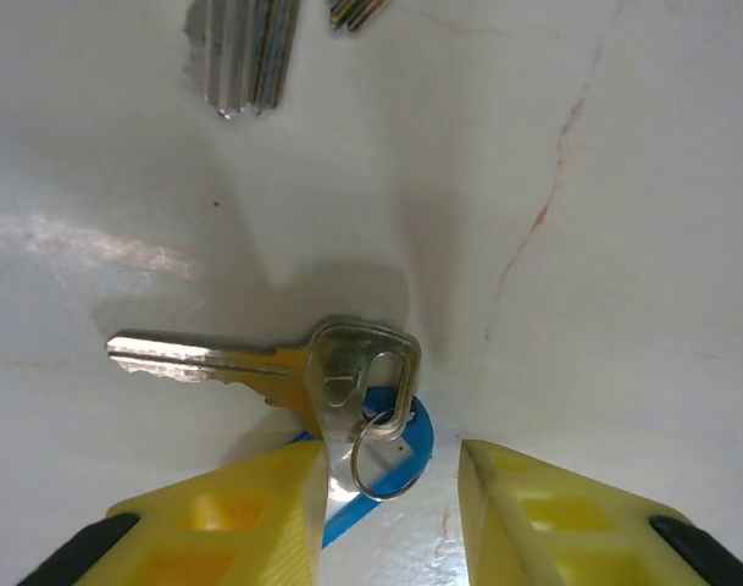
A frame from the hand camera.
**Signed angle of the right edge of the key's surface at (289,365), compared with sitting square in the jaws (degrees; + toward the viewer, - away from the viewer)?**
-2

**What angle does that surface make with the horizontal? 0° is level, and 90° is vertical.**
6°

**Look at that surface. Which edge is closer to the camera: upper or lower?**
The upper edge

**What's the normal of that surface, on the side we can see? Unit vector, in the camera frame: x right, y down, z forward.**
x=0.00, y=0.38, z=-0.93

